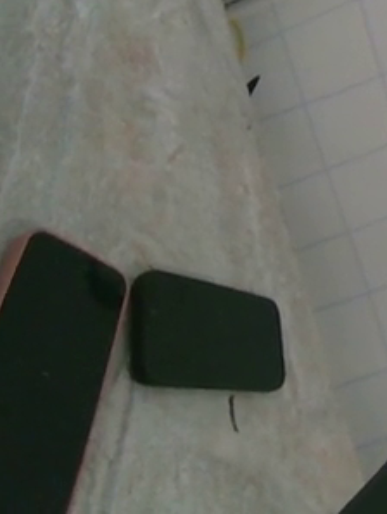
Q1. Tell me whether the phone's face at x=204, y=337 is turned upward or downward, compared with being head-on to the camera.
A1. Upward.

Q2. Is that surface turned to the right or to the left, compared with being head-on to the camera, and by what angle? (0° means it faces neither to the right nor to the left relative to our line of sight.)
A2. To the right by 52 degrees.

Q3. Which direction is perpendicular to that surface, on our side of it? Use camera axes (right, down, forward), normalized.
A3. x=0.77, y=-0.25, z=-0.59

